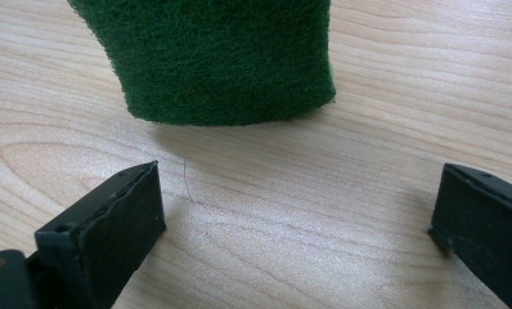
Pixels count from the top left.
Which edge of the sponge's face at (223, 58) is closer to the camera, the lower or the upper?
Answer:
upper
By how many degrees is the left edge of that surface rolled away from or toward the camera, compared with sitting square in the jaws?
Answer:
2° toward
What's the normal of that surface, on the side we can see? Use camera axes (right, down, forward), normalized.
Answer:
x=0.02, y=0.90, z=-0.44
